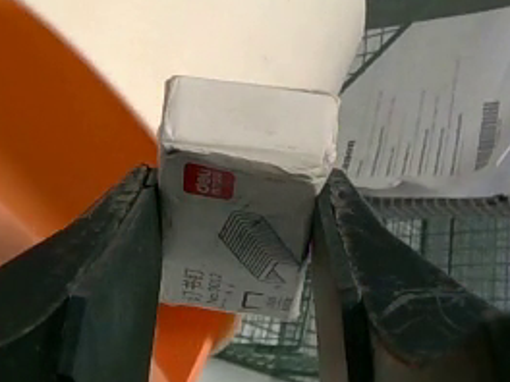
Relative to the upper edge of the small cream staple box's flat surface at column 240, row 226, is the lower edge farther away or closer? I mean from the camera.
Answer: Farther away.
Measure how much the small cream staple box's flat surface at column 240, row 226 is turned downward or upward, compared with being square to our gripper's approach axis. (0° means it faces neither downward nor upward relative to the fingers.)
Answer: 9° upward.
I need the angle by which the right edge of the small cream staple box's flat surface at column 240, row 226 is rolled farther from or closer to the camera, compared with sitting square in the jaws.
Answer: 7° closer to the camera.
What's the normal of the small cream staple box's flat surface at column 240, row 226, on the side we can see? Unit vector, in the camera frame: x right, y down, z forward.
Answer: x=-0.14, y=0.74, z=-0.66
